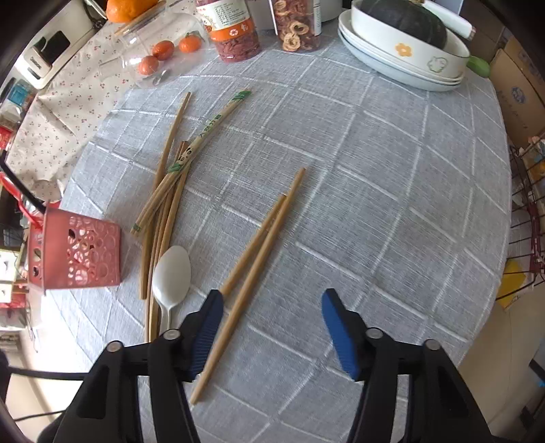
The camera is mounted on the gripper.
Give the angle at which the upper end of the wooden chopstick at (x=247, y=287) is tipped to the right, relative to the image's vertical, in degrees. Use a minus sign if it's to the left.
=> 25
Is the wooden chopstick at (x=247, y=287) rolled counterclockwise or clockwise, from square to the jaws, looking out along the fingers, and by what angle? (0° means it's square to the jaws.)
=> clockwise by 26 degrees
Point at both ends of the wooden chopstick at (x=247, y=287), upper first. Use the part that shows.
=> (x=304, y=168) and (x=193, y=404)
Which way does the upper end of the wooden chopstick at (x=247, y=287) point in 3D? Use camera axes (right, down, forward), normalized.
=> x=0.43, y=-0.89, z=0.13
